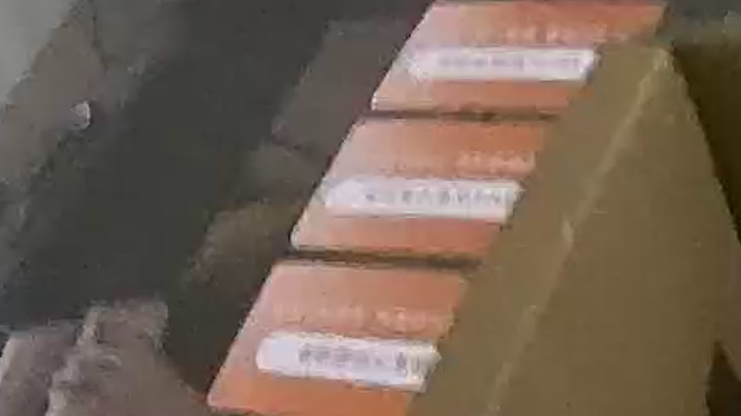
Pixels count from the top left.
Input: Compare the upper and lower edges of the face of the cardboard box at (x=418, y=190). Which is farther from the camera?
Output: Upper.
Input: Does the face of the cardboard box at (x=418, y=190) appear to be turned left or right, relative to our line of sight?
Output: Left.
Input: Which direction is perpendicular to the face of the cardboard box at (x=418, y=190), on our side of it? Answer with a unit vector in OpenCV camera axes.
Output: (-0.41, -0.67, -0.62)
